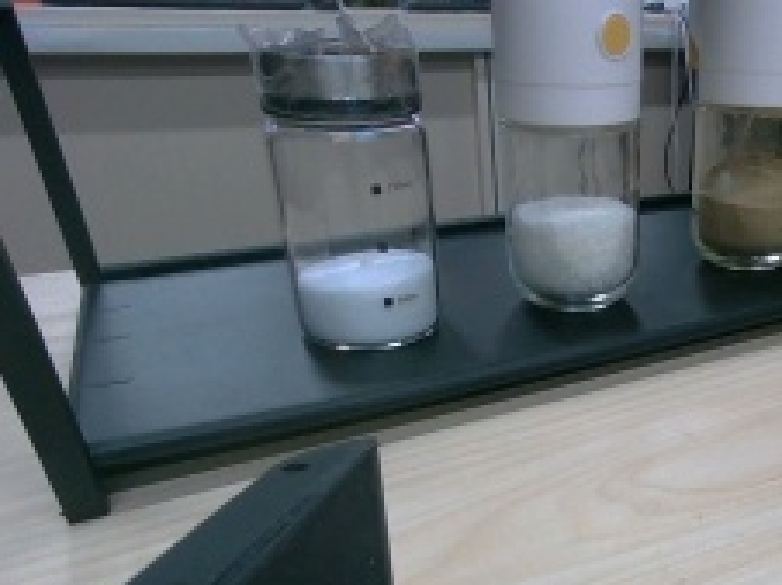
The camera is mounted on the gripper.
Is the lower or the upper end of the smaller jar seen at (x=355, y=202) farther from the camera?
the lower end
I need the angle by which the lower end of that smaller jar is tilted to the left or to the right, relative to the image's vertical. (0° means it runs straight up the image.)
7° to the right
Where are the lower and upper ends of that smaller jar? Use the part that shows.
(x=372, y=349) and (x=336, y=39)
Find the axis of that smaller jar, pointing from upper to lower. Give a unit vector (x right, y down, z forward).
[0.07, 0.95, 0.30]
